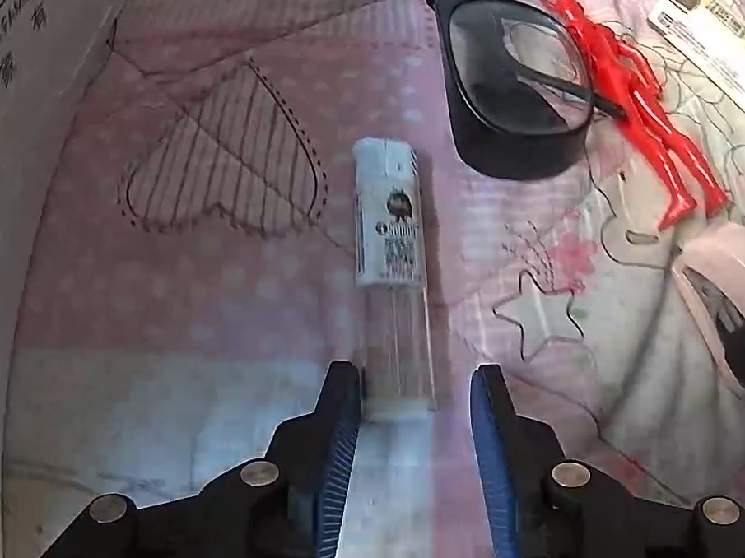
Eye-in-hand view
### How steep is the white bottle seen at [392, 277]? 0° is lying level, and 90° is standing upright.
2 degrees.

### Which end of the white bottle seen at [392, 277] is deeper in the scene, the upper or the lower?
Upper.

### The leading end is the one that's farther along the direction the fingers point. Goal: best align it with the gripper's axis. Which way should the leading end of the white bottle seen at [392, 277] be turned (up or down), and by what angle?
Turn it 52 degrees down.

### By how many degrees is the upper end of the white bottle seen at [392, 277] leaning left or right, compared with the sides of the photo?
3 degrees left.

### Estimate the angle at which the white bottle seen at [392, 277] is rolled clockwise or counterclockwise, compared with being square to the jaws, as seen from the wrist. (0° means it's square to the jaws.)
5 degrees counterclockwise.

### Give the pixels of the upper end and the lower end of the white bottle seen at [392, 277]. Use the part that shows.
[384, 137] and [401, 417]

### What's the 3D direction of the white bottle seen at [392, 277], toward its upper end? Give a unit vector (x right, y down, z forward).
x=-0.04, y=-0.94, z=0.33

